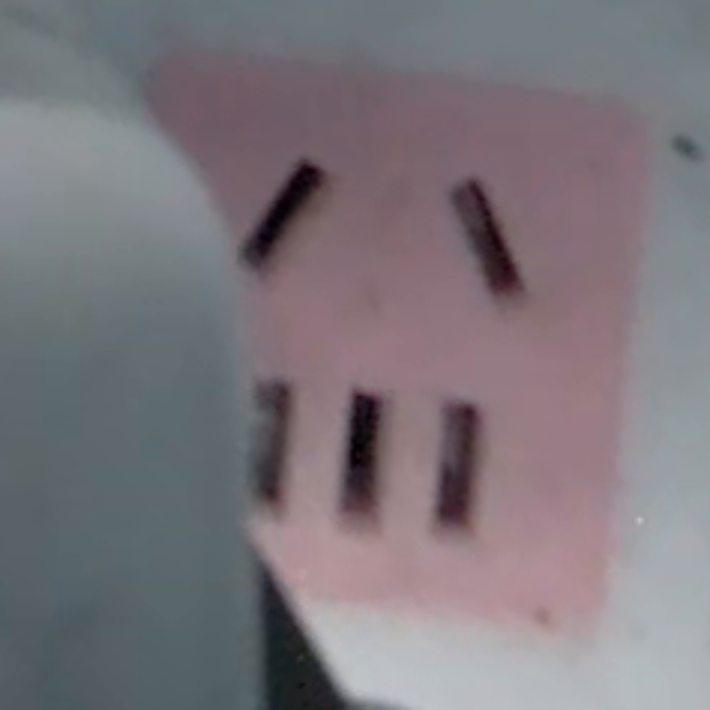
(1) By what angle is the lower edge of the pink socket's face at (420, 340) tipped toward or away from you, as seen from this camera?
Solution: Away from me by 22 deg.
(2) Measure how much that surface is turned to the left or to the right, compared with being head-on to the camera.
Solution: To the right by 18 deg.
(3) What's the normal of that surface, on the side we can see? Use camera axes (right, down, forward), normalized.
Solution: x=0.26, y=0.37, z=-0.89
